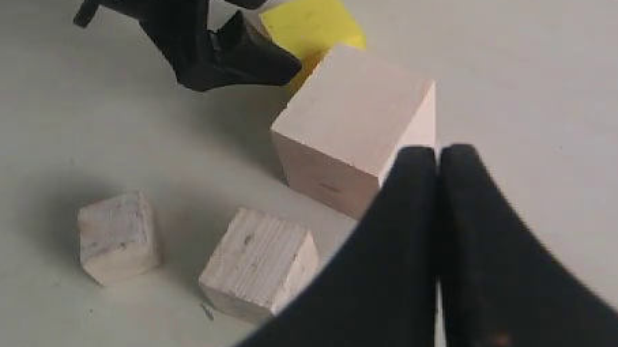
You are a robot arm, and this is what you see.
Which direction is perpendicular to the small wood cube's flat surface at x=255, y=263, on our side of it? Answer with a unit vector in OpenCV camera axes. [-0.16, -0.47, -0.87]
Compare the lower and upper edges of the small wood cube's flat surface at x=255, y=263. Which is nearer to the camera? lower
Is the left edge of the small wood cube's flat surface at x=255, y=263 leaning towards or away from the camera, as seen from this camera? away
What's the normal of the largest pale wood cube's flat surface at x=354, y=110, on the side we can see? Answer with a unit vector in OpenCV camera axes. [-0.14, -0.48, -0.87]
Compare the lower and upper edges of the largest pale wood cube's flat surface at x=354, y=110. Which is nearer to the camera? lower
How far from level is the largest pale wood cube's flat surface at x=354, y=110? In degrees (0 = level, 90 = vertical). 1 degree
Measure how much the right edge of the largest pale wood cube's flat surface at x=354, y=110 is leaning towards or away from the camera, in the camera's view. 6 degrees towards
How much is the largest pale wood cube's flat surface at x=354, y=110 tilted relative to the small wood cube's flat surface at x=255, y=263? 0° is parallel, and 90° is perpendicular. 1 degree
